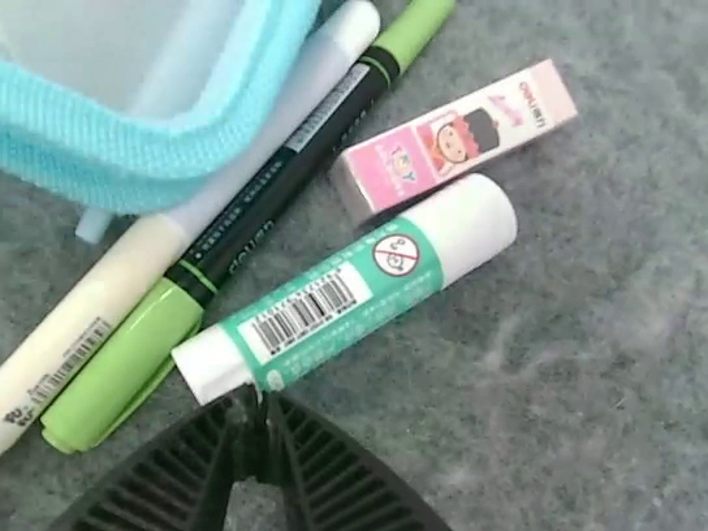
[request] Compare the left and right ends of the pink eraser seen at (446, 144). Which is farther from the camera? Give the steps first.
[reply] Ends: right (566, 83); left (340, 197)
Axis, left to right (right, down, forward): [0.84, -0.44, 0.32]
Result: Right
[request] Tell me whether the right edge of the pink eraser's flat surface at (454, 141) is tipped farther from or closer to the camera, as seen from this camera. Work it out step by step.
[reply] Normal (right, down, forward): [0.29, -0.13, -0.95]
Result: Farther
